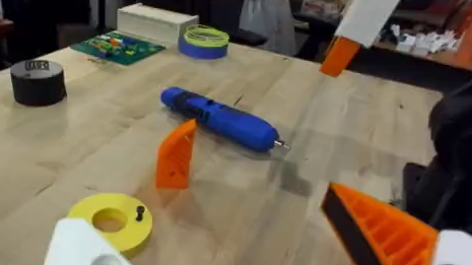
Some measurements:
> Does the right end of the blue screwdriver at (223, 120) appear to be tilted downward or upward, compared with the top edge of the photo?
down
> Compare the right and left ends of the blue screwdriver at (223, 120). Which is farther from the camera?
the left end
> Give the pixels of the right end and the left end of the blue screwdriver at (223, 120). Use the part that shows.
(287, 147) and (161, 93)
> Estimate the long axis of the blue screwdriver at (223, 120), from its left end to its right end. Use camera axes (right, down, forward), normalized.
(0.83, 0.38, -0.41)
